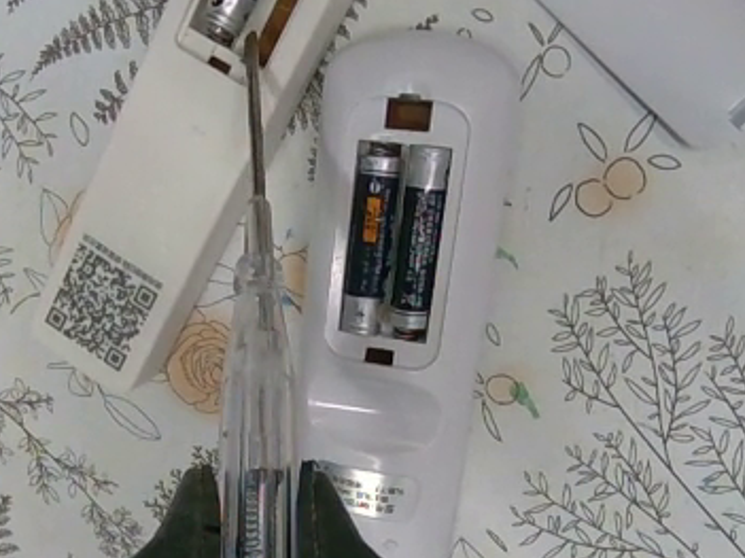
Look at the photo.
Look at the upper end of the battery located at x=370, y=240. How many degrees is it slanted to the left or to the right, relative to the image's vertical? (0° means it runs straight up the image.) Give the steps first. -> Ends: upper x=382, y=143; lower x=358, y=334
Result: To the right by 7°
